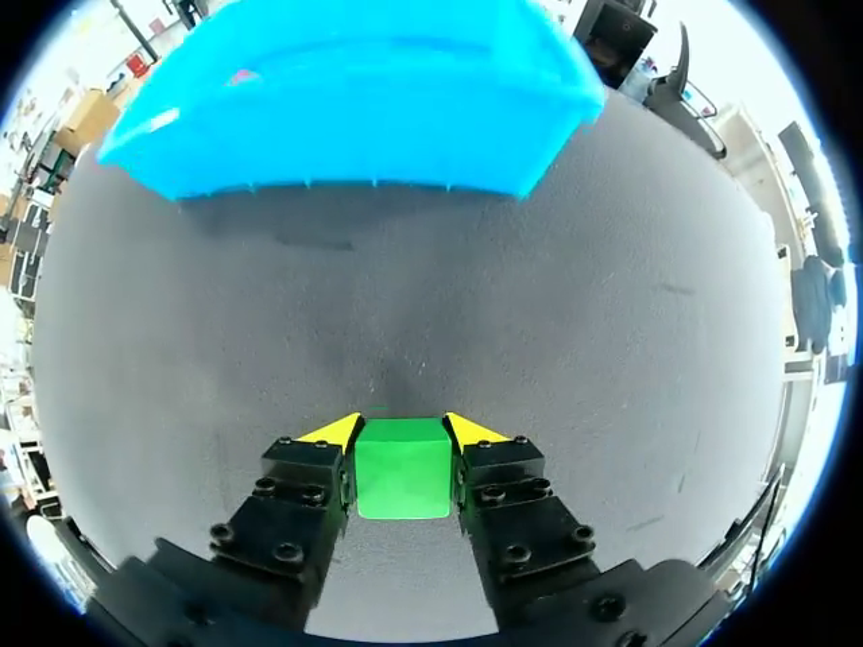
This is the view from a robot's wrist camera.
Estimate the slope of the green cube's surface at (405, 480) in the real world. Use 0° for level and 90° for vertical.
2°

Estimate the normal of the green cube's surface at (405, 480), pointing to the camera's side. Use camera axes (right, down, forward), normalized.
x=0.09, y=-0.06, z=-0.99

